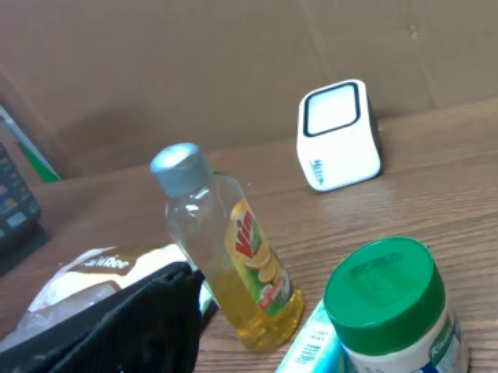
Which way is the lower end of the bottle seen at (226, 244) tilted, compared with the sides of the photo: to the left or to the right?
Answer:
Right.
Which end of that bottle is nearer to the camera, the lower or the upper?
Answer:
Upper.
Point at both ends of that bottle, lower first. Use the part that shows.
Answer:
(283, 342) and (170, 146)
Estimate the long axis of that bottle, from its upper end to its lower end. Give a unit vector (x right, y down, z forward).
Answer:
[0.44, 0.85, 0.29]
